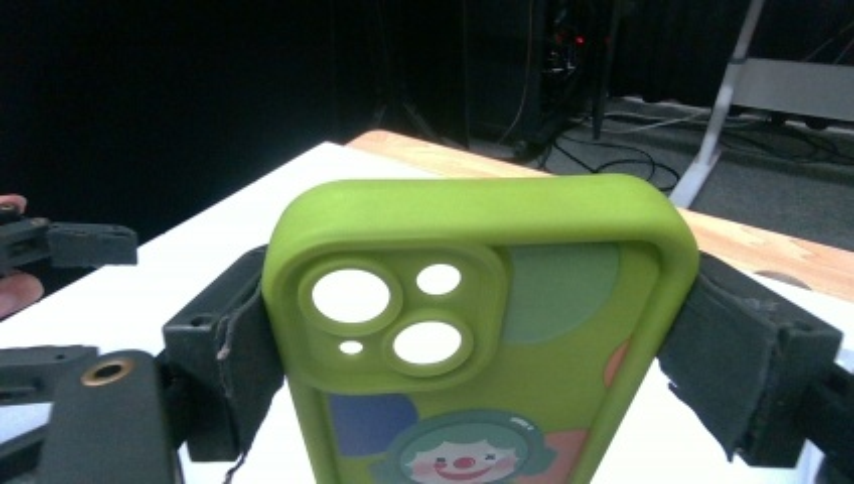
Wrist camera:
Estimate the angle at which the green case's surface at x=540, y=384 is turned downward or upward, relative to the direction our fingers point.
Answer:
15 degrees down.
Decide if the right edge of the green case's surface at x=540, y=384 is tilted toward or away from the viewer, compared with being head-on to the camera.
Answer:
Away.
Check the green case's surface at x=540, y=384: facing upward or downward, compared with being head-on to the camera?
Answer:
Down.
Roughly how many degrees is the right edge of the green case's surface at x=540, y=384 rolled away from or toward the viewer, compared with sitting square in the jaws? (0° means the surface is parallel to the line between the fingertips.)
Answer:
5 degrees away.
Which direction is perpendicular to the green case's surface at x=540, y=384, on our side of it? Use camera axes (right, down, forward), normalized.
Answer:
(0.08, 0.54, -0.84)
